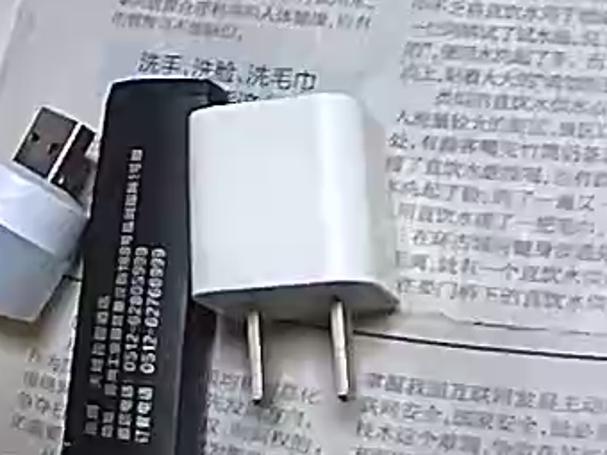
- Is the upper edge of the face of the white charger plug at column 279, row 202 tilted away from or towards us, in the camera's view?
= Away.
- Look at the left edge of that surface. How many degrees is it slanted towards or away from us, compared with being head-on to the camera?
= Away by 19 deg.
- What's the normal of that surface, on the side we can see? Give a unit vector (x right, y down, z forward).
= x=-0.30, y=-0.22, z=-0.93
